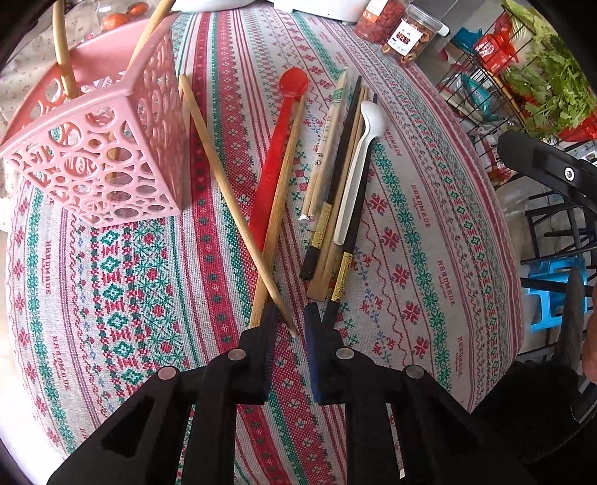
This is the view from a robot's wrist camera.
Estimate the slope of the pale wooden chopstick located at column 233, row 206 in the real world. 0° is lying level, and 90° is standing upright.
1 degree
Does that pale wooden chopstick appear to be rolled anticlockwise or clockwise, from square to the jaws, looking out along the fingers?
anticlockwise
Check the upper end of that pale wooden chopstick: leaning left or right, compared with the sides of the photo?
left
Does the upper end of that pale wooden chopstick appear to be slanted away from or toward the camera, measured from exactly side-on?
away from the camera
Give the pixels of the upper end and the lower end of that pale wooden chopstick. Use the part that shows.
column 181, row 74 and column 296, row 336
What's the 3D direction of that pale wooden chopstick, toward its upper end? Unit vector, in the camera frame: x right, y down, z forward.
[-0.44, -0.89, 0.11]
